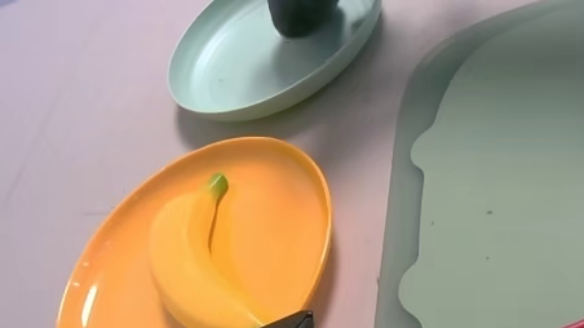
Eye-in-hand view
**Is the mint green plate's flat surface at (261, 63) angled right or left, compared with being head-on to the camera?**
Left.

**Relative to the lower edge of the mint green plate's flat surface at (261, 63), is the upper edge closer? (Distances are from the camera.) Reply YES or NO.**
NO

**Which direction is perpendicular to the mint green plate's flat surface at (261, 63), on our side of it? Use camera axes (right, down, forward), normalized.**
(-0.49, -0.64, -0.59)

